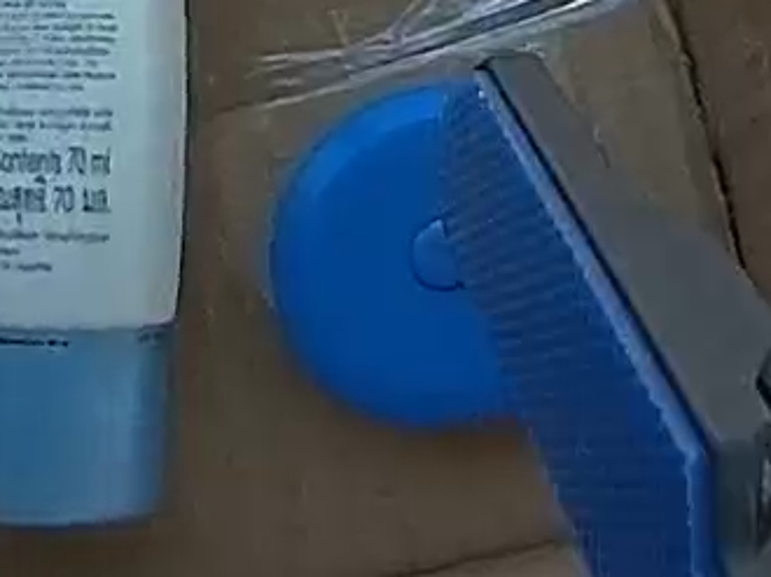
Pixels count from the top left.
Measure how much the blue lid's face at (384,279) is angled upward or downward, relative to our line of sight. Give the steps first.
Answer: Normal (right, down, forward): (-0.08, 0.02, -1.00)
Result: 1 deg downward
